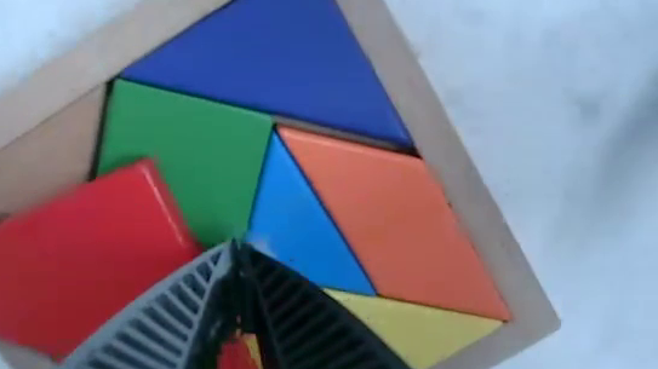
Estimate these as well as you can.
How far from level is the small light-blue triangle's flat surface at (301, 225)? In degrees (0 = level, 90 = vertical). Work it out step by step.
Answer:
Normal (right, down, forward): x=0.13, y=0.25, z=-0.96
Up: x=0.15, y=0.22, z=-0.96
Result: 2 degrees.
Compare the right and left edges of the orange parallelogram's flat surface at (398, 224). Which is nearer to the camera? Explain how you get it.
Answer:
Normal (right, down, forward): x=0.18, y=0.25, z=-0.95
Result: The left edge.
